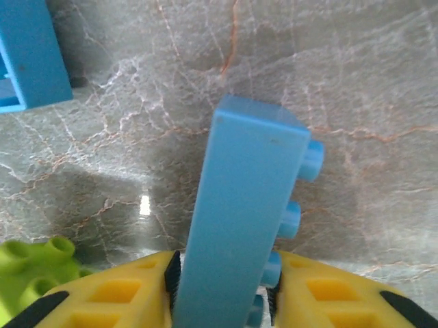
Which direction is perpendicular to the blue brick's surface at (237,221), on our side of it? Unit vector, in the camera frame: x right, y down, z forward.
(-0.10, 0.36, -0.93)

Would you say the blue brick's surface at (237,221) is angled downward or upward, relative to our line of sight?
Down.

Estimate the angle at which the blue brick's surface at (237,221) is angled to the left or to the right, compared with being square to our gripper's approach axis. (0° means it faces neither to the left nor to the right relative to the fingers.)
Left by 5 degrees.

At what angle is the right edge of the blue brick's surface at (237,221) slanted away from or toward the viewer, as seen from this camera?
Toward by 3 degrees.

